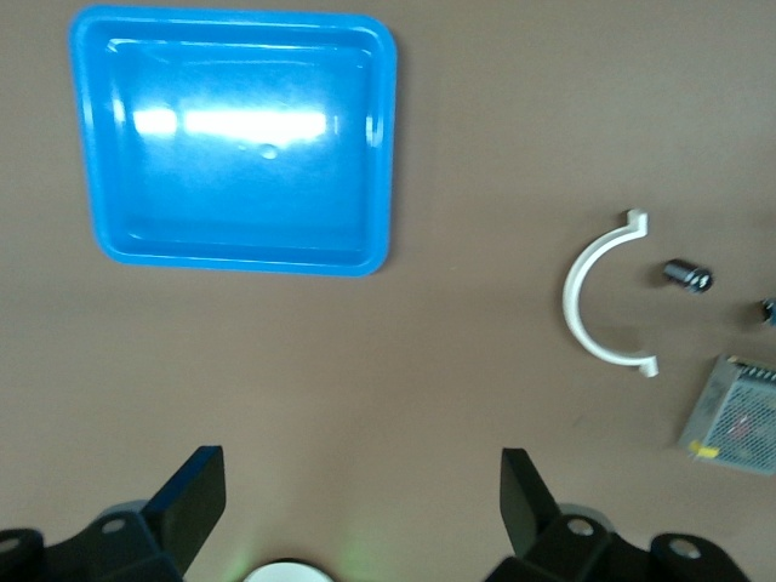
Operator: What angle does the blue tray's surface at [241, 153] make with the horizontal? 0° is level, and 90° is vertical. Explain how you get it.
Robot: Normal (right, down, forward): (-0.04, 0.27, -0.96)
Up: (-0.04, 0.27, -0.96)
Result: 0°.
